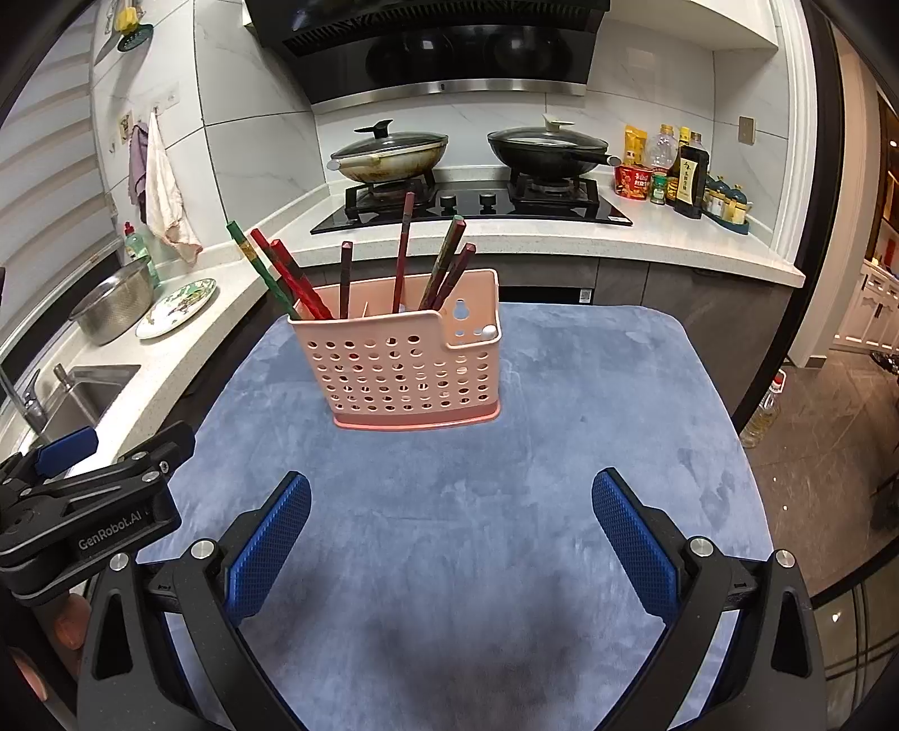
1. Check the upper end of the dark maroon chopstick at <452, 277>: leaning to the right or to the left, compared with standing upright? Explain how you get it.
Ends: upper <472, 243>; lower <433, 310>
Axis, lower to upper (right, down, forward): [0.34, -0.42, -0.84]
Up: [-0.08, -0.74, -0.66]
Result: Right
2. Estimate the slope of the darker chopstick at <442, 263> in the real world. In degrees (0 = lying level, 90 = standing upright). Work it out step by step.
Ends: upper <462, 216>; lower <423, 311>
Axis, lower to upper (right, down, forward): [0.32, -0.60, -0.73]
Up: [-0.08, -0.74, -0.66]
Result: 65 degrees
